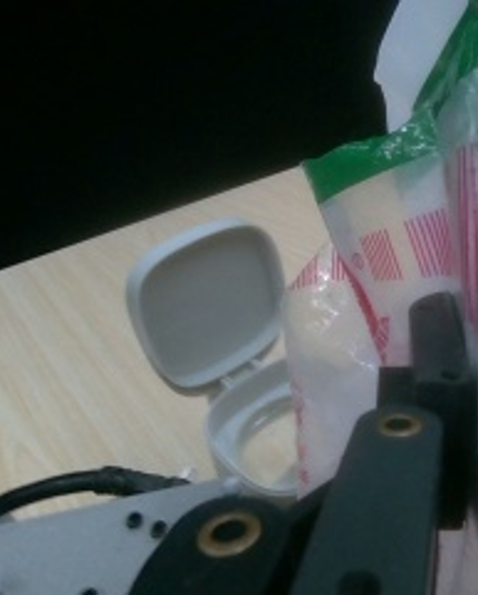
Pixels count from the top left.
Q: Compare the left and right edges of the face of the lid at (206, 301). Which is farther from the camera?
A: the right edge
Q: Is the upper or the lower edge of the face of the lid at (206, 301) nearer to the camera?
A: the upper edge
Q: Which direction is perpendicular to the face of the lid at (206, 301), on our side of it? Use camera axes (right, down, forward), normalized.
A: (0.58, 0.41, -0.70)
